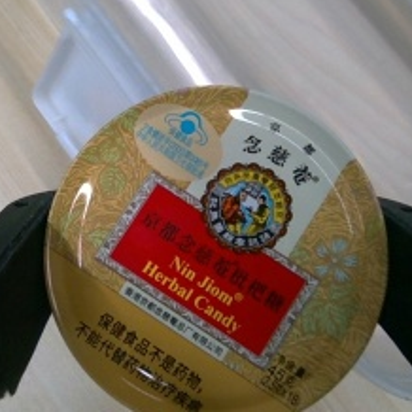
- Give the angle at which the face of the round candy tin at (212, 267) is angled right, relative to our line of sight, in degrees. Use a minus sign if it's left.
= 5
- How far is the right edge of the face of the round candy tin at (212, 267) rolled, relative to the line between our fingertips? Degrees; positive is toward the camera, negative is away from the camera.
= 2
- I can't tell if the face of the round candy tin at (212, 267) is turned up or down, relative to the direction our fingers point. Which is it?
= up
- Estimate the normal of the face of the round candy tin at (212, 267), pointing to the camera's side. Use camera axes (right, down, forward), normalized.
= (0.07, 0.02, -1.00)
